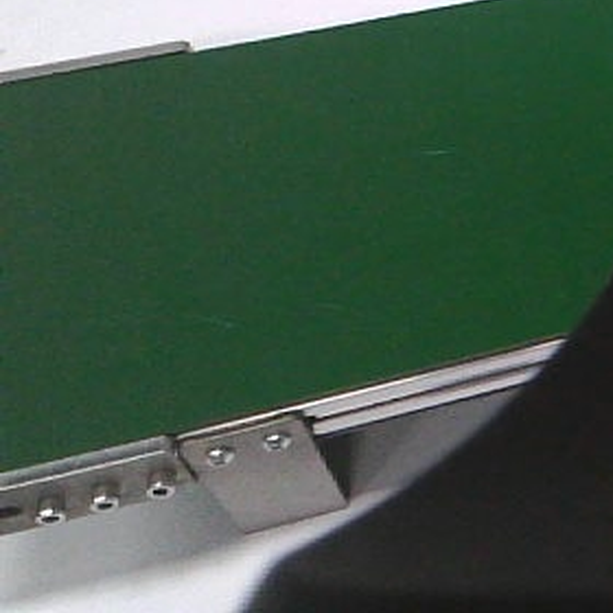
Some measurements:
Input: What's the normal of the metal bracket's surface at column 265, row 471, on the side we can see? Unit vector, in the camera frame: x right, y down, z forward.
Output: (0.07, 0.84, -0.54)
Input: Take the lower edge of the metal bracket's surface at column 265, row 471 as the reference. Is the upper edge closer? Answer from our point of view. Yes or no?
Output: yes
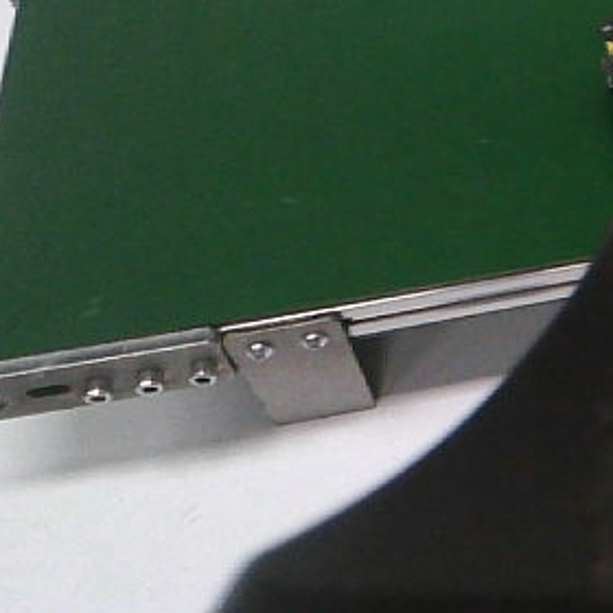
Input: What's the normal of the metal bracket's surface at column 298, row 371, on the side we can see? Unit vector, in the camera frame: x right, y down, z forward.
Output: (0.01, 0.88, -0.47)
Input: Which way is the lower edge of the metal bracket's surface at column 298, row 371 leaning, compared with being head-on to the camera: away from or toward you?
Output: away from me
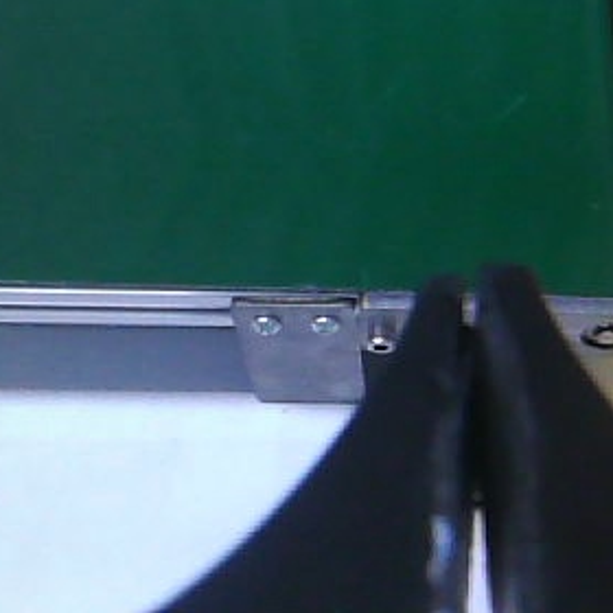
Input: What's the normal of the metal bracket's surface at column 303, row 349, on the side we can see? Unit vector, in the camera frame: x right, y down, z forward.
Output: (-0.10, 0.90, -0.43)
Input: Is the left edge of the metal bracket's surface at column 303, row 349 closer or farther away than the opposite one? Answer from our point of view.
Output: farther away
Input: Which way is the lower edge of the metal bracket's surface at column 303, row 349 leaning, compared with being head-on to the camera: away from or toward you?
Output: away from me
